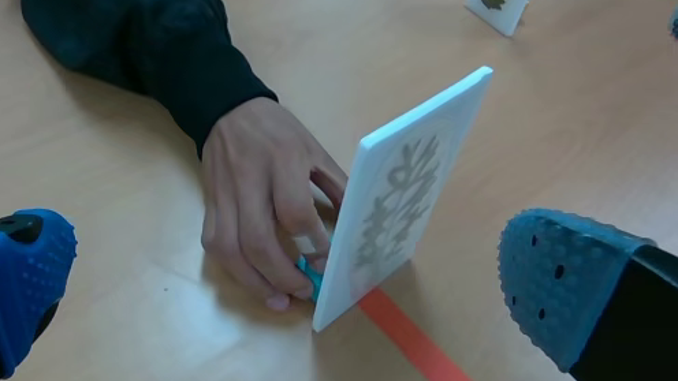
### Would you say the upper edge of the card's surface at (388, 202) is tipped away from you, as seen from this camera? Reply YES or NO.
NO

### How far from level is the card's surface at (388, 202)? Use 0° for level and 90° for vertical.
86 deg

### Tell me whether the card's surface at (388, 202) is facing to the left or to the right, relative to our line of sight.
Right

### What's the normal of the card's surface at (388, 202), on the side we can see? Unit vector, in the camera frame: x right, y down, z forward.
(0.69, 0.59, -0.42)

